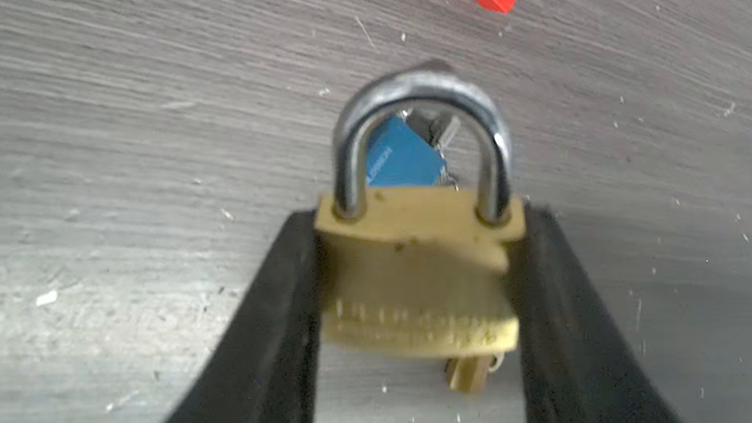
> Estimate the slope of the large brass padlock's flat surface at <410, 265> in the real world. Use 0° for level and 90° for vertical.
34 degrees
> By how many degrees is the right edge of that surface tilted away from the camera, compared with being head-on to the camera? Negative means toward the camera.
-5
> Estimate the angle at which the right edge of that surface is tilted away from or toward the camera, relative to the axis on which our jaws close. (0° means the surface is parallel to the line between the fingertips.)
Toward the camera by 4 degrees
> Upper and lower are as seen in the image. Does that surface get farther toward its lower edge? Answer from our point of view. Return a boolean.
True
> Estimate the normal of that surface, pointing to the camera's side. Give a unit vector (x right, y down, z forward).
(-0.13, 0.60, -0.79)
